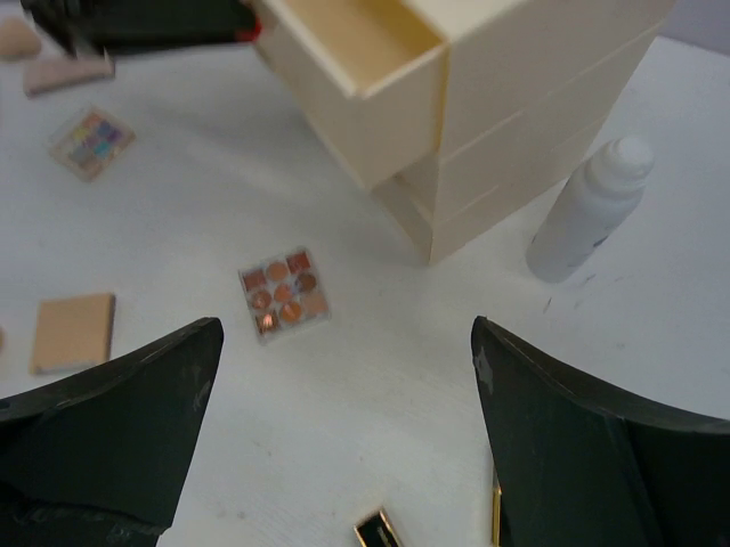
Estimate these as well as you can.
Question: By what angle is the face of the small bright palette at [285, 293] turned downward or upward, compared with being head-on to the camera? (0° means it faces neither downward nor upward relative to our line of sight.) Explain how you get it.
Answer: Normal (right, down, forward): x=-0.12, y=-0.37, z=-0.92
Result: up by 20 deg

